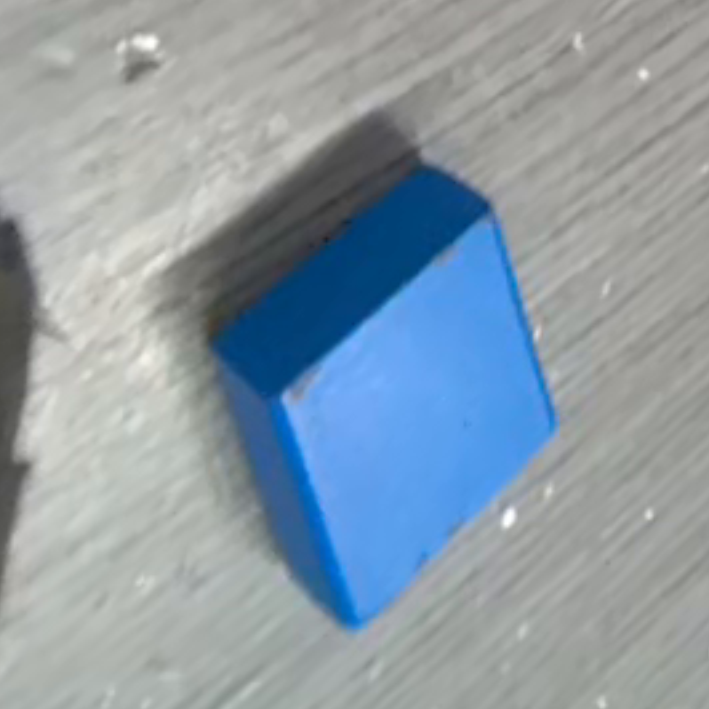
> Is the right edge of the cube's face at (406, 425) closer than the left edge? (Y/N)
N
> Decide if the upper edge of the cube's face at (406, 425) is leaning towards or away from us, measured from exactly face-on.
towards us
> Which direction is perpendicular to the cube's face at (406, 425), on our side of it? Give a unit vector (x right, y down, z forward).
(0.53, 0.37, -0.76)
